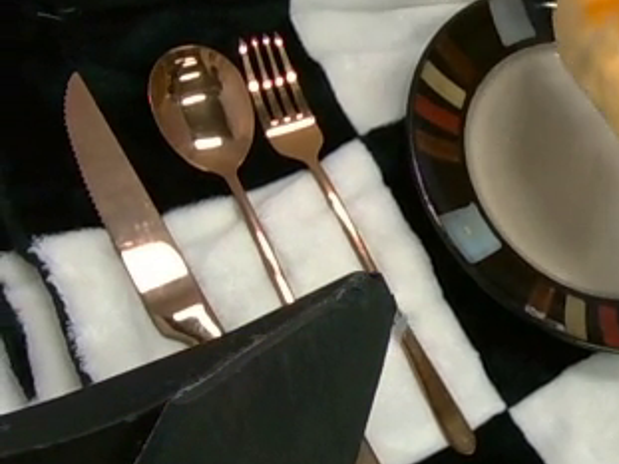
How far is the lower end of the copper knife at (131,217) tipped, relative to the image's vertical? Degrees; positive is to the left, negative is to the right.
-27
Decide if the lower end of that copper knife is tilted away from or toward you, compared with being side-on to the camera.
Toward
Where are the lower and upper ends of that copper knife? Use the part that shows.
(197,346) and (60,78)
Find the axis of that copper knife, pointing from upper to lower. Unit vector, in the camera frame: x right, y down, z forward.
x=0.44, y=0.85, z=-0.30
